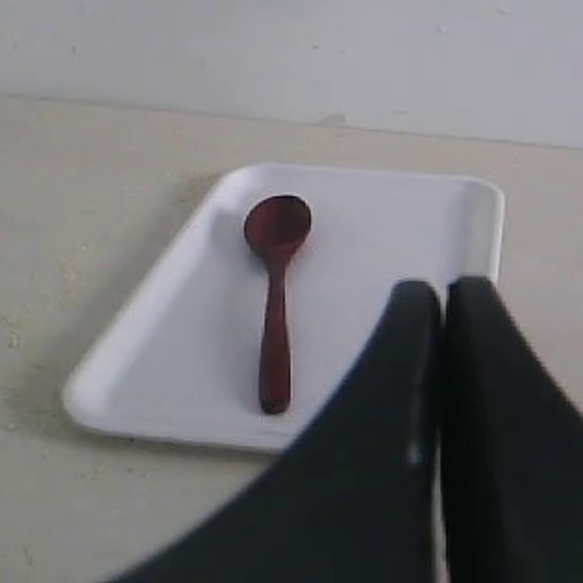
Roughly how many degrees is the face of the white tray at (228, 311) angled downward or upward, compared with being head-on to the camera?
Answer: 54 deg upward
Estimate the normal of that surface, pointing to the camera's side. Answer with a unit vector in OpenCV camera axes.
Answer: x=-0.06, y=-0.82, z=-0.57
